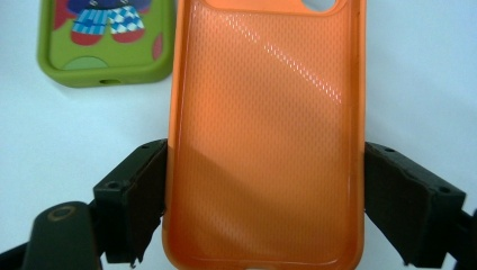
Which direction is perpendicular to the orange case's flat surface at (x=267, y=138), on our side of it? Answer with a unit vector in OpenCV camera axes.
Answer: [0.00, -0.12, -0.99]
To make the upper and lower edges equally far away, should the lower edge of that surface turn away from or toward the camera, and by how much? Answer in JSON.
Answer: {"turn": "away", "degrees": 6}
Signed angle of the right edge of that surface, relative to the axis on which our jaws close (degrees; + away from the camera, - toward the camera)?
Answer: -1
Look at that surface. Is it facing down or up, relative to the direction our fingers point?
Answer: up
